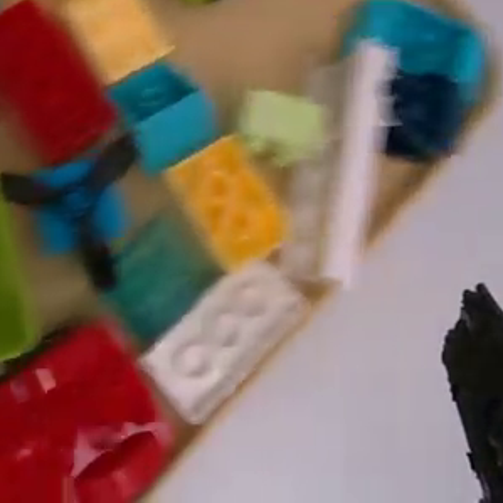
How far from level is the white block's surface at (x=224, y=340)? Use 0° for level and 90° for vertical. 3 deg.
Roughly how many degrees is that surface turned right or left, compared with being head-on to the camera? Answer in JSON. {"direction": "right", "degrees": 17}
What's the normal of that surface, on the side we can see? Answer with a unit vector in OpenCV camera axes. x=0.33, y=-0.02, z=-0.94
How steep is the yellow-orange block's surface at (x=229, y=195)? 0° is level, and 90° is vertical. 2 deg.
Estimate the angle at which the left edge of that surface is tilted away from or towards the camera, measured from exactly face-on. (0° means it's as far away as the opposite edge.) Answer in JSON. {"direction": "towards", "degrees": 15}
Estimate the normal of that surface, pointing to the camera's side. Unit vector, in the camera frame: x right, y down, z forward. x=0.29, y=-0.02, z=-0.96
